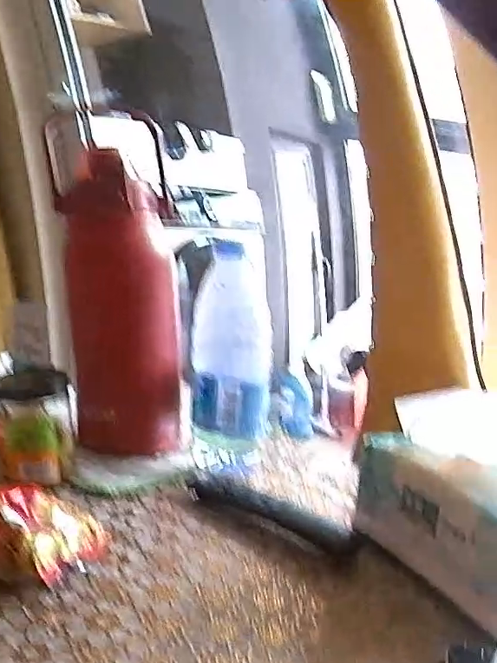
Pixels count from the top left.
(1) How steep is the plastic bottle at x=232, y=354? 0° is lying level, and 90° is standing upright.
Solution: 78°
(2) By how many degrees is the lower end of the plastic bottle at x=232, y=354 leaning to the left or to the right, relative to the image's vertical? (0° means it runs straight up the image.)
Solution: 2° left
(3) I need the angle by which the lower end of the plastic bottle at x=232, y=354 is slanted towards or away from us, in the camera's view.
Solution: 0°
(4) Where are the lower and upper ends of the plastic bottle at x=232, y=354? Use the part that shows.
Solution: x=223, y=468 and x=231, y=241
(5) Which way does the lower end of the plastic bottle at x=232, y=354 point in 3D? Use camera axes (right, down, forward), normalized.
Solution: [-0.09, 1.00, -0.03]
